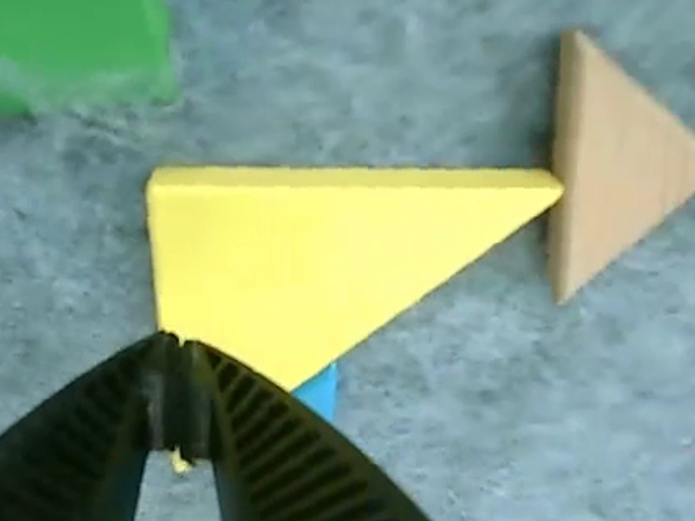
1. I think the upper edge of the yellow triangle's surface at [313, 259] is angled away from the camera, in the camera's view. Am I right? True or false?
false
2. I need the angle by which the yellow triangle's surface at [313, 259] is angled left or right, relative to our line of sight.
right by 2 degrees
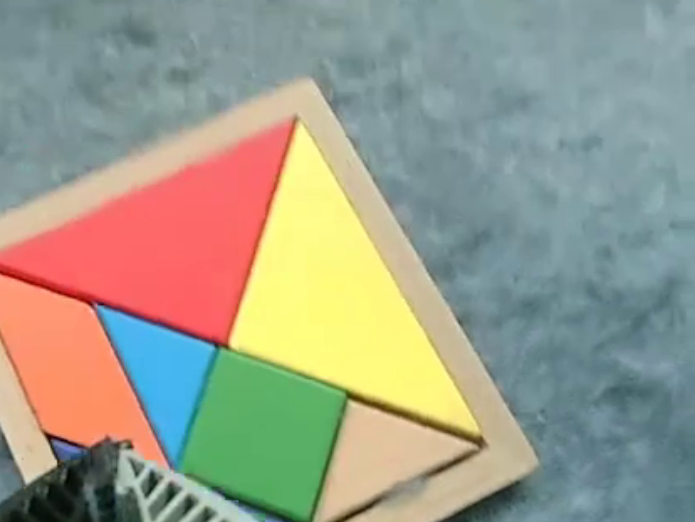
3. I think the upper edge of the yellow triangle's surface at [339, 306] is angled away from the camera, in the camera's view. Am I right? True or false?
true
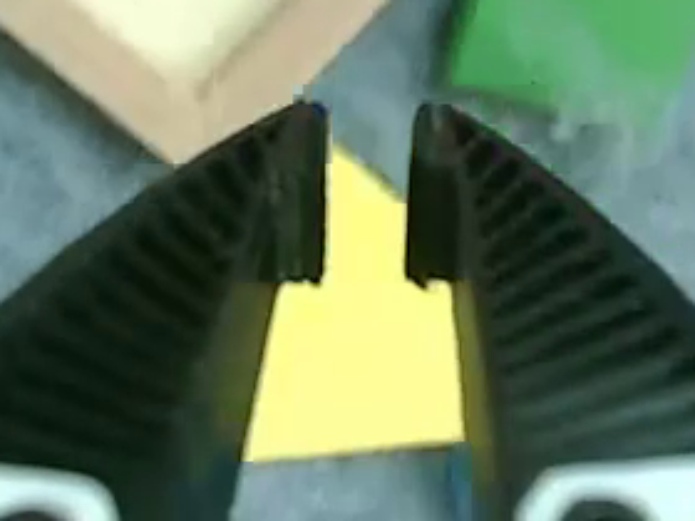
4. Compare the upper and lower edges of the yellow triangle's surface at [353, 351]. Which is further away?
lower
